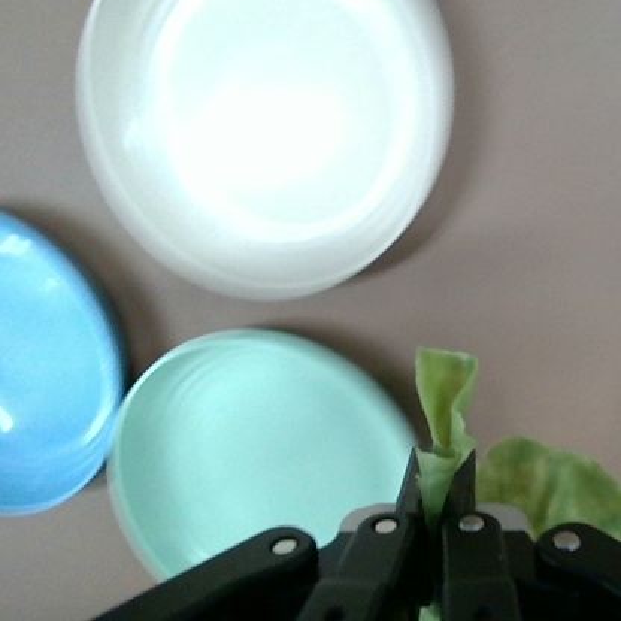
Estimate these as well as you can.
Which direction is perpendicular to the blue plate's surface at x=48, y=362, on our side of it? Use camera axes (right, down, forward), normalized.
x=-0.47, y=0.26, z=-0.84
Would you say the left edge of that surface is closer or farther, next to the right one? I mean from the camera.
farther
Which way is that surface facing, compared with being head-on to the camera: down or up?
down
